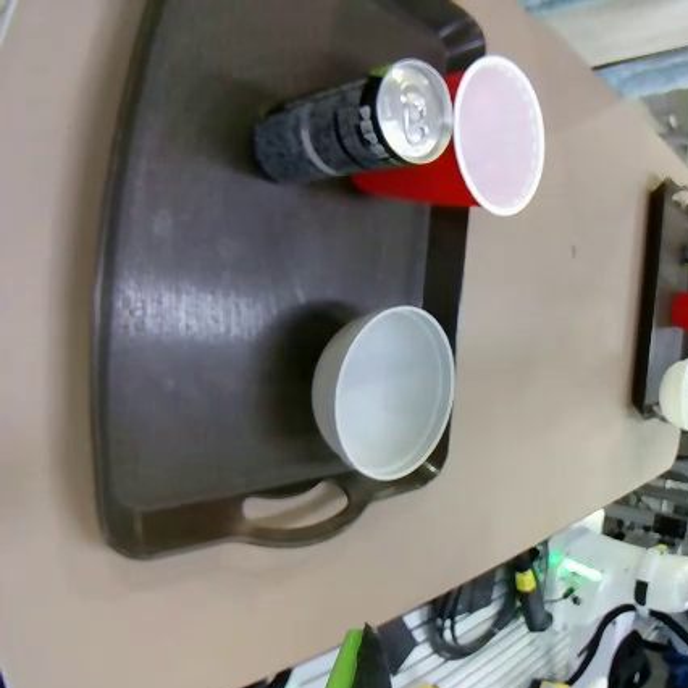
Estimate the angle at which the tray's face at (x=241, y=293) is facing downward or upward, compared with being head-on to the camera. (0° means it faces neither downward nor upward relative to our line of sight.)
2° down
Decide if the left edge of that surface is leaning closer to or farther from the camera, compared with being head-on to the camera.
closer
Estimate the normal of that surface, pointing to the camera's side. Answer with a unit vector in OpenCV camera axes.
(0.67, 0.09, -0.74)
